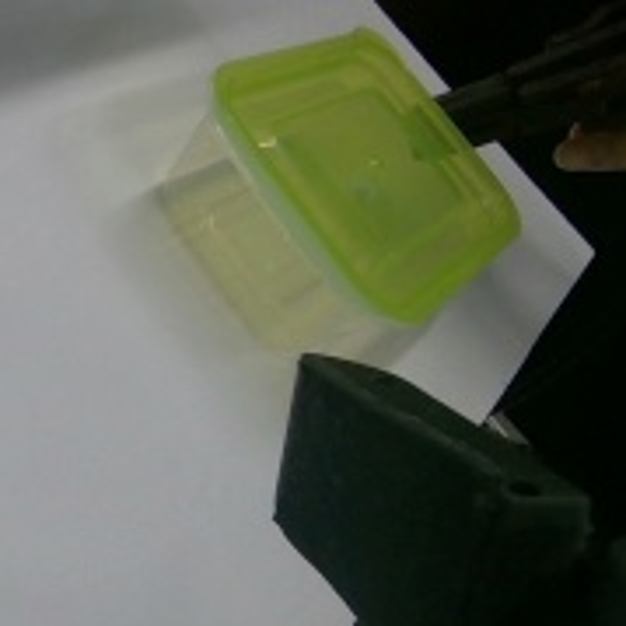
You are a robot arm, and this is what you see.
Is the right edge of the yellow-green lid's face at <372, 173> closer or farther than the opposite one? Farther.
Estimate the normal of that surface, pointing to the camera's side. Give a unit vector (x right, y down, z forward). x=0.71, y=-0.49, z=-0.50
